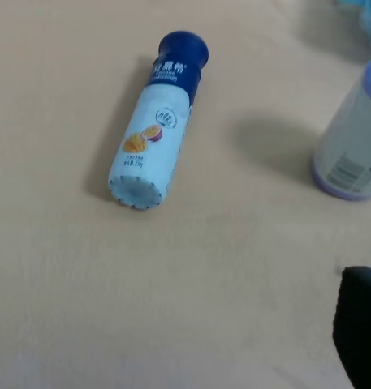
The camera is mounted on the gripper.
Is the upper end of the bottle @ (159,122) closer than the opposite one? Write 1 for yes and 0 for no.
0
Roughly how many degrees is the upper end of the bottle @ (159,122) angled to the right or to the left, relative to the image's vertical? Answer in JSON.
{"direction": "right", "degrees": 19}
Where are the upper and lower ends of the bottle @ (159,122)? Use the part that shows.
(190,32) and (131,206)
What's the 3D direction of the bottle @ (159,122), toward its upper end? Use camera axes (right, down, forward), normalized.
(0.22, -0.82, 0.53)
